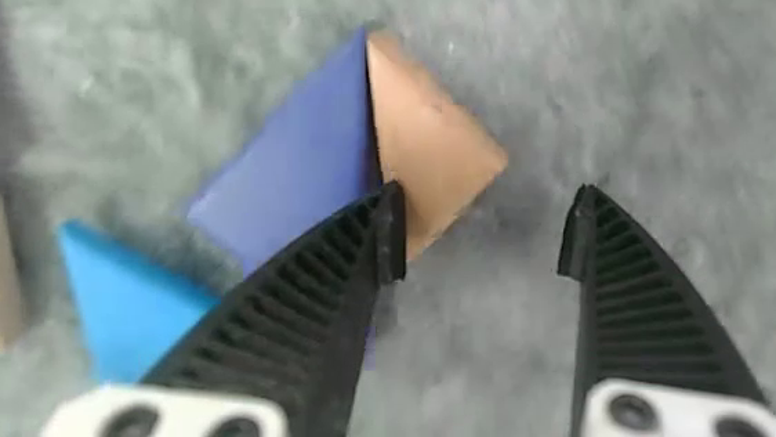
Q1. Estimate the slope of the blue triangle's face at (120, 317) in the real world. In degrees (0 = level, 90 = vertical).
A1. 2 deg

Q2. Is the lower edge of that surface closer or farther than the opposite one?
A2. Farther

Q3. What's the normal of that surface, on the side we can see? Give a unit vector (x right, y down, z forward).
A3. [0.05, 0.33, -0.94]

